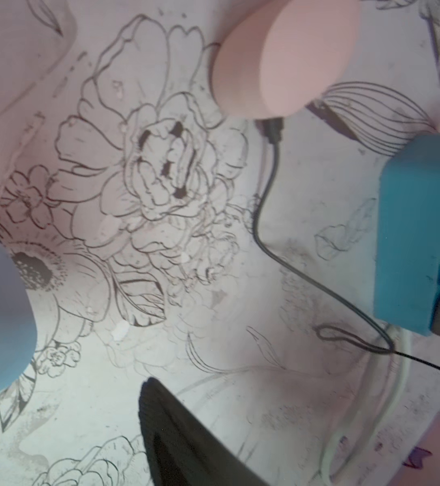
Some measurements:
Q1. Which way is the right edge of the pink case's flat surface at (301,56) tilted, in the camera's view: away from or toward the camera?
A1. away from the camera

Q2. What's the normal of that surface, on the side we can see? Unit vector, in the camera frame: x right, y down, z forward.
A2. x=0.77, y=0.30, z=-0.56

